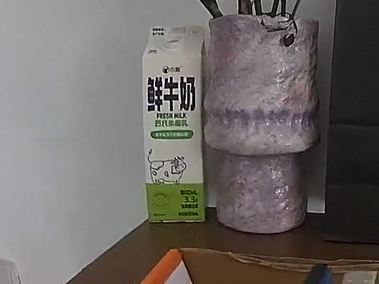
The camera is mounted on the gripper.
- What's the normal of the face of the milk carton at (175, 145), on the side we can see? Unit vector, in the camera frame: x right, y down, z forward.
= x=-0.13, y=0.15, z=-0.98
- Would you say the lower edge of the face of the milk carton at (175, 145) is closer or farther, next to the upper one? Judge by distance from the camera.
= farther
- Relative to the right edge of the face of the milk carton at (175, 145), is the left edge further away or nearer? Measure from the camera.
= further away
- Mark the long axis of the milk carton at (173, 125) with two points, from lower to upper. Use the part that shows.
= (181, 222) and (170, 27)
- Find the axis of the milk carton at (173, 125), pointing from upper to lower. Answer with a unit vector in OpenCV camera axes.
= x=0.06, y=0.99, z=0.14
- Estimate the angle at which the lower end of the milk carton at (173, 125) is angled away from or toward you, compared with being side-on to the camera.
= 6° away
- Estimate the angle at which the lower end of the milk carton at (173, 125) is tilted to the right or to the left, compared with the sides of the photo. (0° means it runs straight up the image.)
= 3° right
